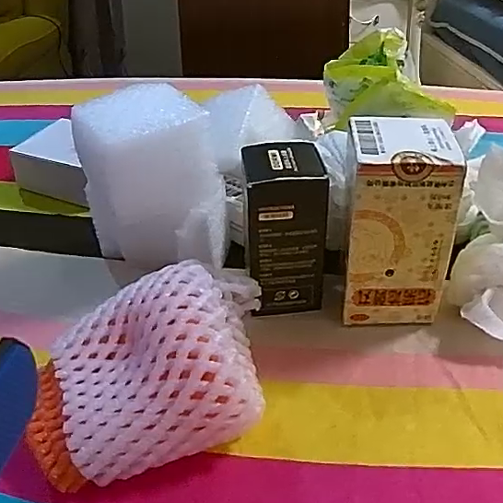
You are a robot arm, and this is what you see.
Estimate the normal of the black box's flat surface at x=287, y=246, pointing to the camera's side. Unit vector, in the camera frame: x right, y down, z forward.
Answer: [0.07, 0.59, -0.80]
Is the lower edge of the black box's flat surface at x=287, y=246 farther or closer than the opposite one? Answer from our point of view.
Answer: Farther.
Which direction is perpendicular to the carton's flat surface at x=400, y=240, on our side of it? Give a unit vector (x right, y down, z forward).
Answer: [-0.05, 0.59, -0.80]
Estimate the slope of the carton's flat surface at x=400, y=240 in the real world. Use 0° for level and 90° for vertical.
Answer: 89°.
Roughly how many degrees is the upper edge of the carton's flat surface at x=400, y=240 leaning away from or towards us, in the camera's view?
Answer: Towards us by 36°.
